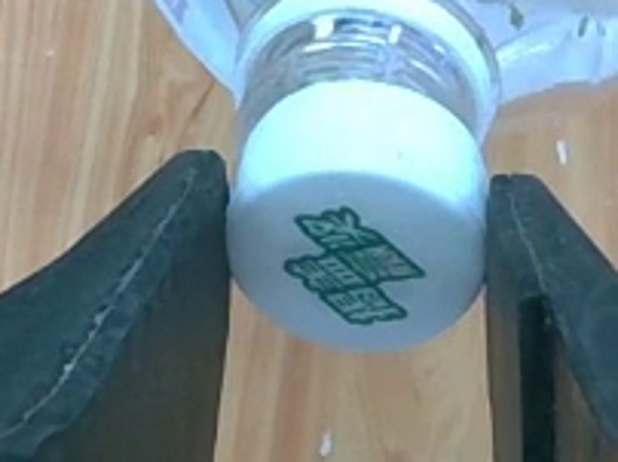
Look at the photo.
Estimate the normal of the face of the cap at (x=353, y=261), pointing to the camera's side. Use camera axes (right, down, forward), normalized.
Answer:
(-0.09, 0.65, -0.76)
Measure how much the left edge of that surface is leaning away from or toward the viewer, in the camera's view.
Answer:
5 degrees away
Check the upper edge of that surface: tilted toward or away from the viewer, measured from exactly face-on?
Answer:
toward
